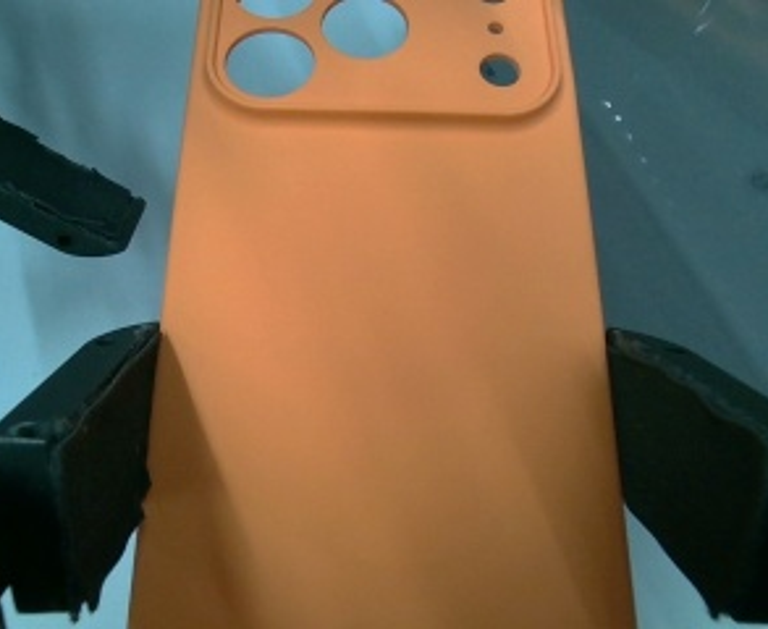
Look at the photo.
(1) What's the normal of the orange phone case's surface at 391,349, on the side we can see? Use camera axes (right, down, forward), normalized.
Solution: x=0.10, y=-0.25, z=-0.96
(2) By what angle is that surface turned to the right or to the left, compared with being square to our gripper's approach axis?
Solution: left by 1°
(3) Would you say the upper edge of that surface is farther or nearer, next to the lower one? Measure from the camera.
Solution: farther
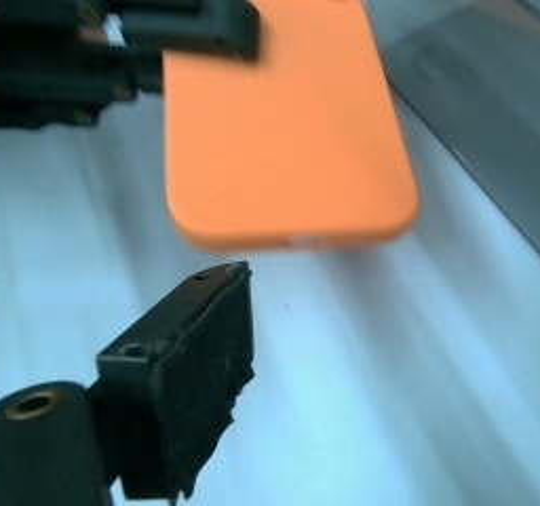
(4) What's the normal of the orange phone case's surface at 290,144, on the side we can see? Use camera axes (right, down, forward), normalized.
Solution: x=-0.11, y=-0.38, z=-0.92
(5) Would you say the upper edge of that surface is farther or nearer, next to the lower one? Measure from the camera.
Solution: farther
